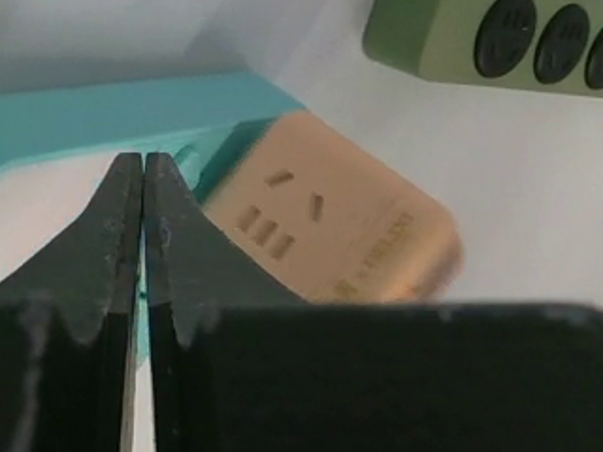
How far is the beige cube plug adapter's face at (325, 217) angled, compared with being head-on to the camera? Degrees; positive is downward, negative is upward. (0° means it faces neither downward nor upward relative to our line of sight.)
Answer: -23
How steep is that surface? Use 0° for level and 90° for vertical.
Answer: 78 degrees.
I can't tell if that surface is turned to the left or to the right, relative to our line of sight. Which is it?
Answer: To the left.
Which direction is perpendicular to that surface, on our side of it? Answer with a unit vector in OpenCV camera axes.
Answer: [-0.24, -0.37, -0.90]
